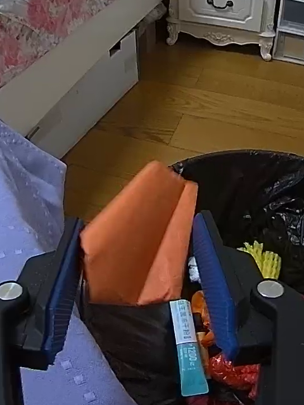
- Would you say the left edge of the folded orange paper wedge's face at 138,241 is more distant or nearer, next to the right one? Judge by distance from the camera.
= Nearer.
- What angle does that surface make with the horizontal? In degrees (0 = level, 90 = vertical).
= 35 degrees.
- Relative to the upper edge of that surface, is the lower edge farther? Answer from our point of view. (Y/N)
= N
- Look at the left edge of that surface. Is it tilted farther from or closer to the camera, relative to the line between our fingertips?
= Closer to the camera.
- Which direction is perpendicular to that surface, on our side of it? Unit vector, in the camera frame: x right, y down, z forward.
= x=0.50, y=-0.32, z=-0.80
